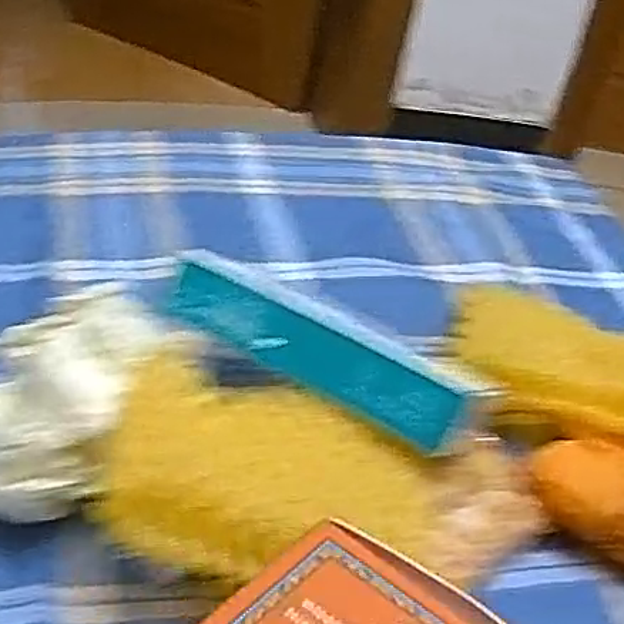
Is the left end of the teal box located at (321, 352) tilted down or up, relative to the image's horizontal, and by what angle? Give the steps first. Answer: Ends: left (171, 274); right (469, 432)
Result: 28 degrees up
